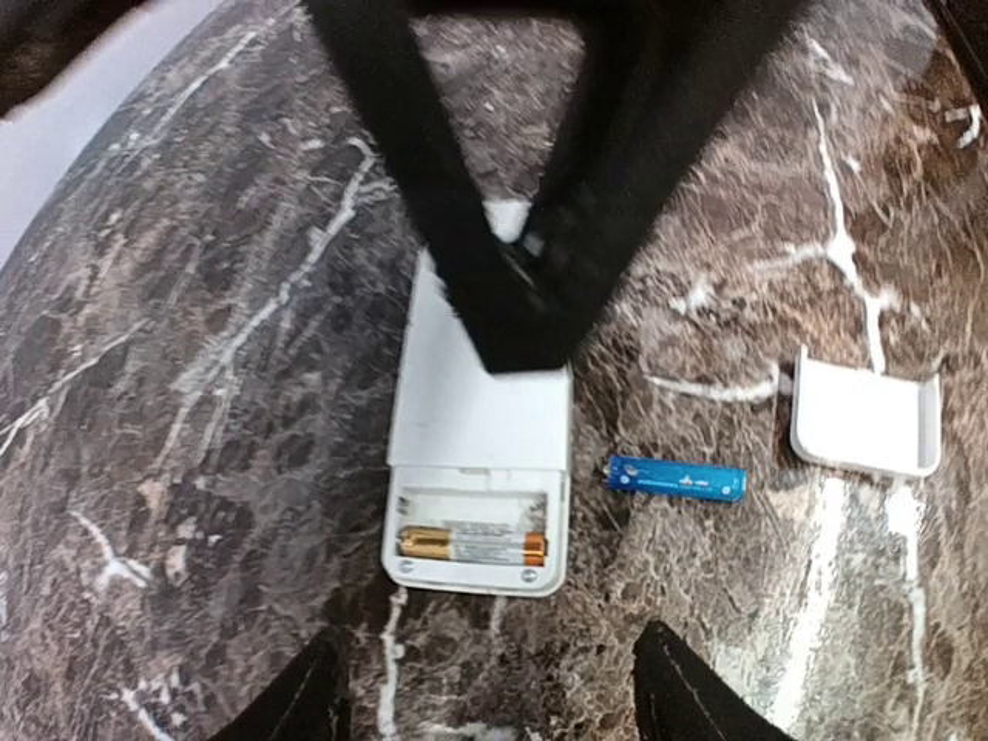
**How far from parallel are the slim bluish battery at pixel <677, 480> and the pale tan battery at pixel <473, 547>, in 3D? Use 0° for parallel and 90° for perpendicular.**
8°

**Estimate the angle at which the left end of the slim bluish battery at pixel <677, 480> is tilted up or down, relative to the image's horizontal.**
up by 7°

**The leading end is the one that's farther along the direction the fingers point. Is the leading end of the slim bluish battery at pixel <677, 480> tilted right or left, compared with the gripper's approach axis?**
left

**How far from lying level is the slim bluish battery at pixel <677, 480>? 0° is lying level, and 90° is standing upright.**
5°

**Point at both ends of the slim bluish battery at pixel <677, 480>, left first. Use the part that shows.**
<609, 471> and <745, 487>

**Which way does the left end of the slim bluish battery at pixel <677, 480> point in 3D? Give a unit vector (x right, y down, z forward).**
x=-0.94, y=-0.09, z=0.34

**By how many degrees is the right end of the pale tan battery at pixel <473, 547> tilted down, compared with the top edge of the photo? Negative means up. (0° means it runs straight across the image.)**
5

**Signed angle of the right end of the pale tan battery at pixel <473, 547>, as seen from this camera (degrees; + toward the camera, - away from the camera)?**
16

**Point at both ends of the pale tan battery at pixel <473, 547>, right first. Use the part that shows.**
<547, 552> and <399, 540>

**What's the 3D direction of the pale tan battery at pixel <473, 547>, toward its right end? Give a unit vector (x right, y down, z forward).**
x=0.97, y=-0.01, z=-0.24

